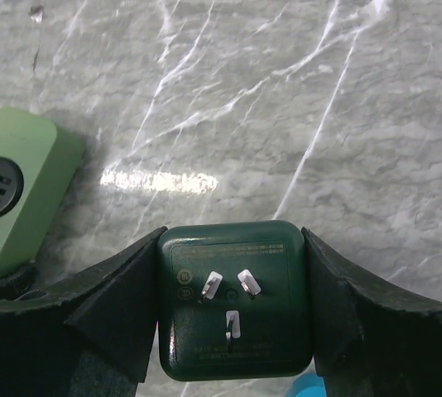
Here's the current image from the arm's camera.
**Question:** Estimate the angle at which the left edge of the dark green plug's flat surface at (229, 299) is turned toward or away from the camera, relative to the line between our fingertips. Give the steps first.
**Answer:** Normal (right, down, forward): [-0.10, -0.18, -0.98]
Line between the fingertips: [1.00, 0.00, -0.08]
Result: away by 1 degree

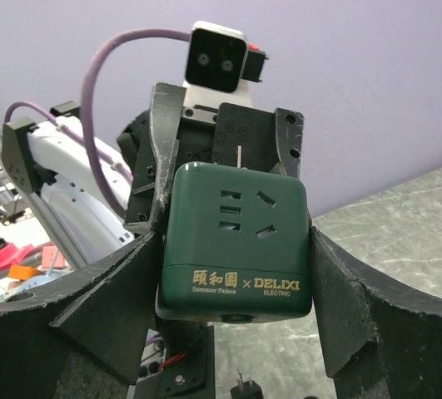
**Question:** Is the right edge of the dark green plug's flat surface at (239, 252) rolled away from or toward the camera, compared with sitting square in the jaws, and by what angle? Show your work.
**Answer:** Normal (right, down, forward): [0.17, -0.39, -0.91]
Line between the fingertips: [1.00, 0.00, -0.09]
Result: away by 15 degrees

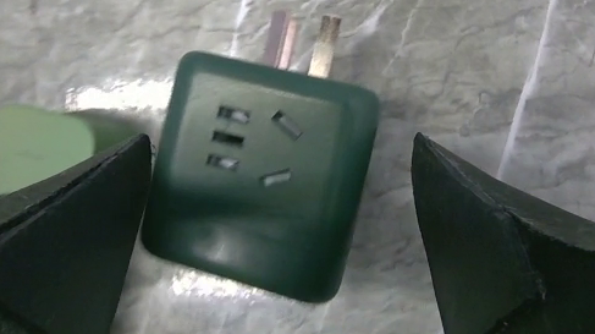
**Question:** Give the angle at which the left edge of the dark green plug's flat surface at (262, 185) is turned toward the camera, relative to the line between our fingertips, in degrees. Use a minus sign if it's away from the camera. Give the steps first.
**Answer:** Normal (right, down, forward): [-0.17, 0.13, -0.98]
Line between the fingertips: [1.00, 0.00, -0.01]
Result: -9

